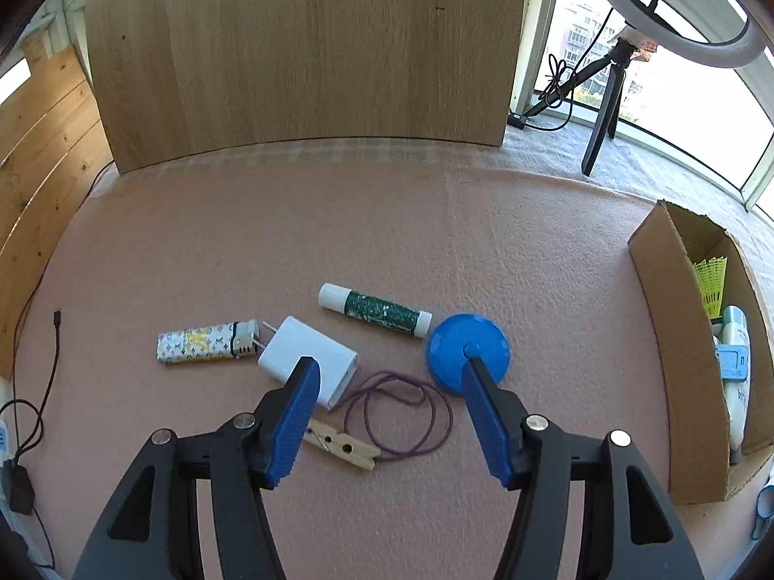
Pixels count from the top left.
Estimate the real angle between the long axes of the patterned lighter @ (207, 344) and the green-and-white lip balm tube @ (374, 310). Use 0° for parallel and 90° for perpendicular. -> 30 degrees
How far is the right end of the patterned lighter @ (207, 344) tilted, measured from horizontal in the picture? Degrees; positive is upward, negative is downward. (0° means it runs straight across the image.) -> 6
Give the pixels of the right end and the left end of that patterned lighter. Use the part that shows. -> (260, 338) and (155, 348)
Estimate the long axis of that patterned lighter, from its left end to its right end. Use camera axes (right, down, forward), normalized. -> x=0.98, y=-0.14, z=0.11
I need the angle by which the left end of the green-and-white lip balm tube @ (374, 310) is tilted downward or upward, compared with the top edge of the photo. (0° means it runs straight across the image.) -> Upward by 18 degrees
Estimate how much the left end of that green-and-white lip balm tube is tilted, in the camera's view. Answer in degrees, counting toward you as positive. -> -11
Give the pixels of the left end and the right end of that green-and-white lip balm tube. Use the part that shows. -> (319, 292) and (428, 327)
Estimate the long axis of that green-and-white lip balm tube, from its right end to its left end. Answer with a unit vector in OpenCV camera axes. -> x=-0.94, y=-0.28, z=0.17
